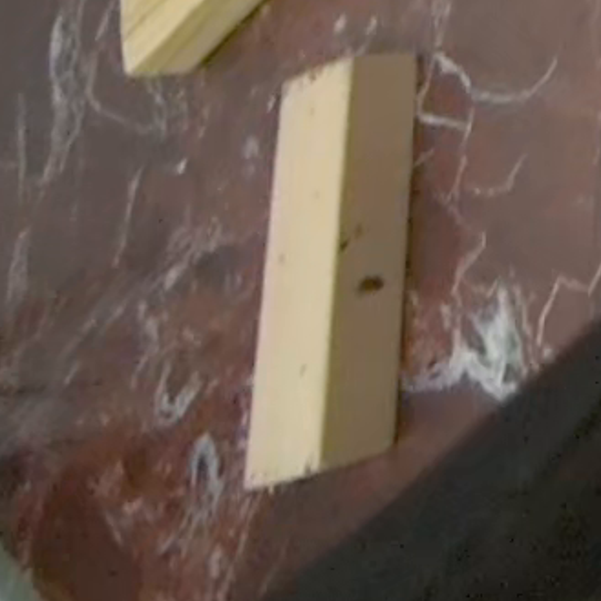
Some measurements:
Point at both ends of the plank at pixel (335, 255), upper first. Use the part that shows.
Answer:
(346, 57) and (323, 471)
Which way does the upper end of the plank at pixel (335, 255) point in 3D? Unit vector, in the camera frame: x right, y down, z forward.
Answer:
x=-0.10, y=-0.99, z=0.05
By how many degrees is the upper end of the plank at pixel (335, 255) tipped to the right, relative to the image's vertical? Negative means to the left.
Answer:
3
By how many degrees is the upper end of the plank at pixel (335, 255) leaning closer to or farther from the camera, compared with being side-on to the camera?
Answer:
farther by 4°
